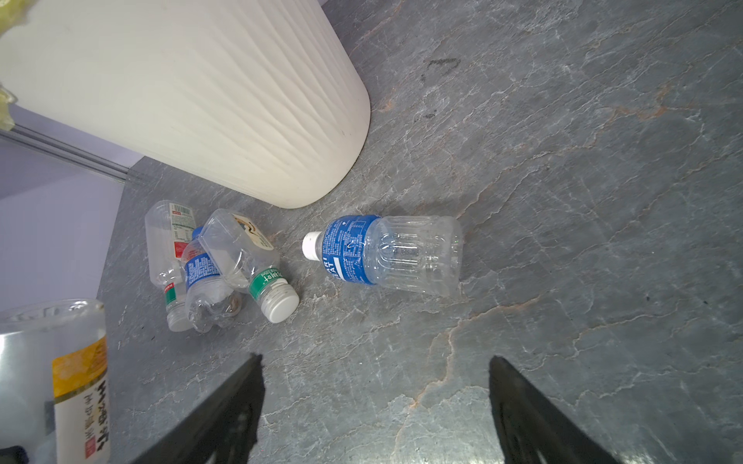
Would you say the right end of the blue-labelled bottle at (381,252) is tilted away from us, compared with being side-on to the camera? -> no
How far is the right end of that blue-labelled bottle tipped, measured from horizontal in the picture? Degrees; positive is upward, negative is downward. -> -2
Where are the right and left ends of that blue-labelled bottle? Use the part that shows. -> (463,255) and (302,248)
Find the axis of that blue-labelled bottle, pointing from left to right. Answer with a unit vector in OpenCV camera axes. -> (0.88, 0.00, -0.48)
